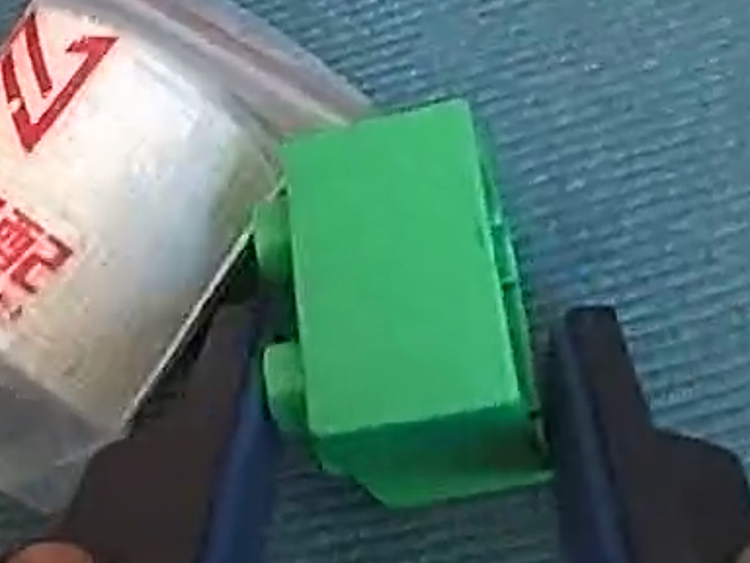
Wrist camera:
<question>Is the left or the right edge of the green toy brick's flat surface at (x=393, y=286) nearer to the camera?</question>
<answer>The right edge.</answer>
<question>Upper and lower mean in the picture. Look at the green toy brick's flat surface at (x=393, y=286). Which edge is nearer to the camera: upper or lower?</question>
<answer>The lower edge.</answer>
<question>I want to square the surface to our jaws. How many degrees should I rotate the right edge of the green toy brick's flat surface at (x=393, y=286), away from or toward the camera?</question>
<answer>Turn it 12 deg away from the camera.</answer>
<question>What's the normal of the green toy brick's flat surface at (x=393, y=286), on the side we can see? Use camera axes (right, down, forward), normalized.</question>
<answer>[-0.23, -0.40, -0.89]</answer>
